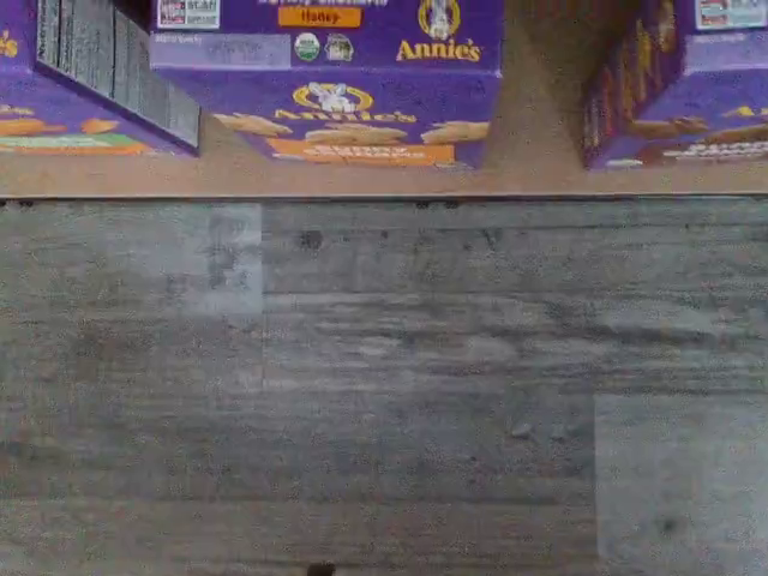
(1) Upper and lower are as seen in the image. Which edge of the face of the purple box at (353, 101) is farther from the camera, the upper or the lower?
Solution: the lower edge
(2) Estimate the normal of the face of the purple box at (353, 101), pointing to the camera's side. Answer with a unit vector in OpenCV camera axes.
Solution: [-0.03, 1.00, -0.03]
